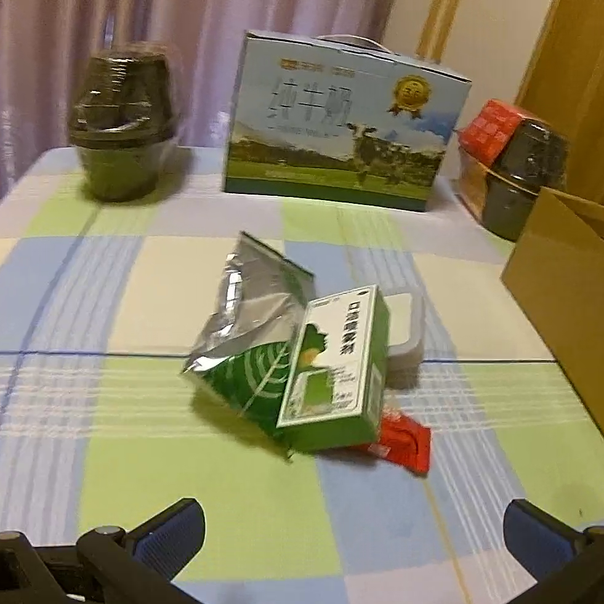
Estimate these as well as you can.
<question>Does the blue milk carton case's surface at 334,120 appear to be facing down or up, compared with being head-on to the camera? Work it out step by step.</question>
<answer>Normal (right, down, forward): x=0.15, y=0.61, z=-0.78
Result: down</answer>
